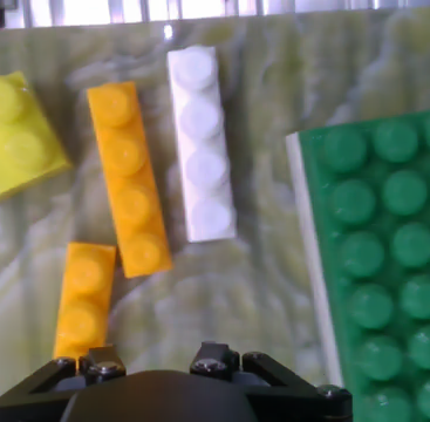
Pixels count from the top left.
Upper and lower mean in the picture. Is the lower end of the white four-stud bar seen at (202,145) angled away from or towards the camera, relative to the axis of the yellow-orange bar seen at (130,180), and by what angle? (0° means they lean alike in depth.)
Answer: Towards the camera by 3°
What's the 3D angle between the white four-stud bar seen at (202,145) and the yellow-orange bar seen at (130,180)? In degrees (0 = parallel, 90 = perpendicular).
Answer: 4°
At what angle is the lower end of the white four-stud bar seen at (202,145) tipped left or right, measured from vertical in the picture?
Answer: Right by 8°
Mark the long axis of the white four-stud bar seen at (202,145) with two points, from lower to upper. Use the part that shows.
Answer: (214,239) and (188,47)
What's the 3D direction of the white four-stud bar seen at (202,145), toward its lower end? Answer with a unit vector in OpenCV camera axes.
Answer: x=0.13, y=0.99, z=0.03
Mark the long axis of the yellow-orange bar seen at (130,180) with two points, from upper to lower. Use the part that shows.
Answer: (110,83) and (149,274)
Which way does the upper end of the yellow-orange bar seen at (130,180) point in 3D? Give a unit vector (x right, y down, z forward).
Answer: x=-0.19, y=-0.98, z=-0.08
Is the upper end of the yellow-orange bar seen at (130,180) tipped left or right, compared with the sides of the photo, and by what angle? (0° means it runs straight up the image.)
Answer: Left by 12°
